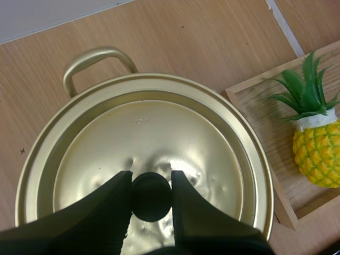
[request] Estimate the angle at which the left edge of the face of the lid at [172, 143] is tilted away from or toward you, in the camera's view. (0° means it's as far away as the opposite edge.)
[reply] toward me by 5°
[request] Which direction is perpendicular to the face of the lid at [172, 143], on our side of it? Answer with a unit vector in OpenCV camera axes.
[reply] [0.07, -0.12, -0.99]
